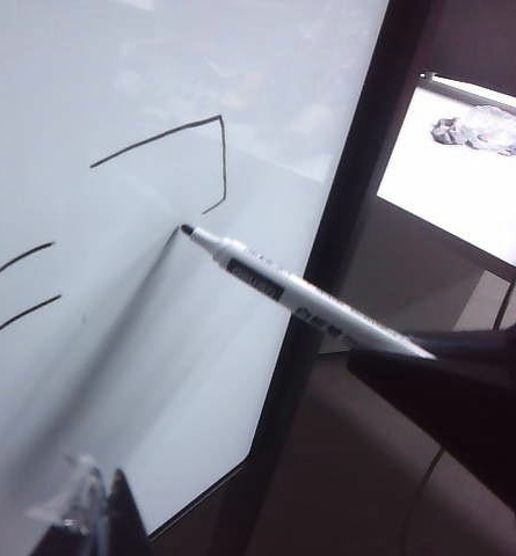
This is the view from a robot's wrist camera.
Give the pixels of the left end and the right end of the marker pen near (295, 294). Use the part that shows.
(179, 229) and (427, 368)
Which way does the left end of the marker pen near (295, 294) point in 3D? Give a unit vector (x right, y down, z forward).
(-0.86, -0.50, 0.12)
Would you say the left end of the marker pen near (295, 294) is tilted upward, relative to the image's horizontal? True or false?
True.
